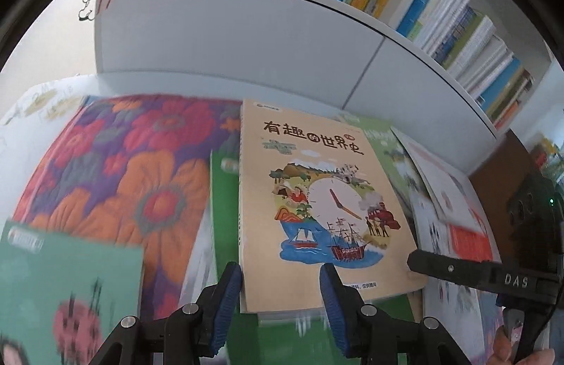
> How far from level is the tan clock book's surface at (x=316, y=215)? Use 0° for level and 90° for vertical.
2°
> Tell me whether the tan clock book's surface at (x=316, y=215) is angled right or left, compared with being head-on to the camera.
right
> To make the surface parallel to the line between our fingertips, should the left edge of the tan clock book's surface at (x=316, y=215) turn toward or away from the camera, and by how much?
turn it 16° away from the camera
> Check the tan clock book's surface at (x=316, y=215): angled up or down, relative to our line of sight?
up
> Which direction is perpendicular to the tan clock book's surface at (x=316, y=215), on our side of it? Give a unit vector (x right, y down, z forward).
(0.30, -0.63, -0.71)
